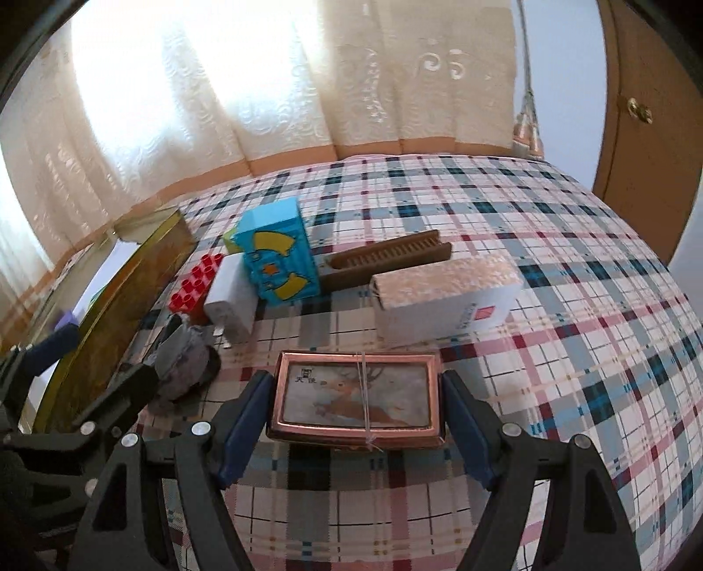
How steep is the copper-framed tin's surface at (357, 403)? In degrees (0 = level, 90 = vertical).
6°

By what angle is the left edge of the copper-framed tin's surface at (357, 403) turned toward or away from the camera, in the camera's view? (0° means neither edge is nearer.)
away from the camera by 5°

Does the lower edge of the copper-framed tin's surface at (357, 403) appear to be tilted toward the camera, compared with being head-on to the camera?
yep

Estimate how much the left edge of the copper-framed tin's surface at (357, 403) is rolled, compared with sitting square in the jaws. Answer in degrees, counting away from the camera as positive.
5

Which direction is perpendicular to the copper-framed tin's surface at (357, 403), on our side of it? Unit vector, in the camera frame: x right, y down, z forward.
x=-0.10, y=-0.65, z=-0.76

